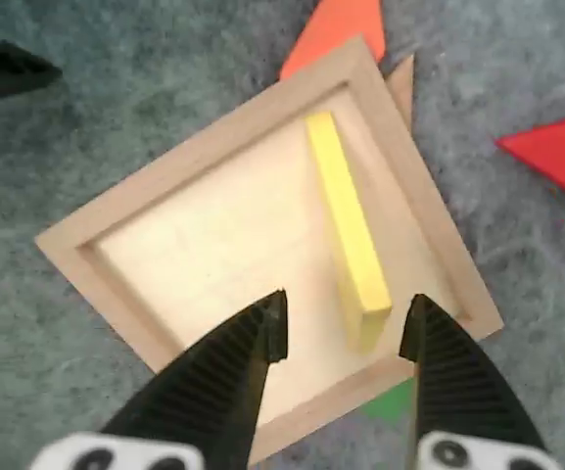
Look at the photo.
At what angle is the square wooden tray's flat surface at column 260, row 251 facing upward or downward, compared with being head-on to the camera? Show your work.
Normal (right, down, forward): (0.06, 0.33, -0.94)
Result: down by 21 deg
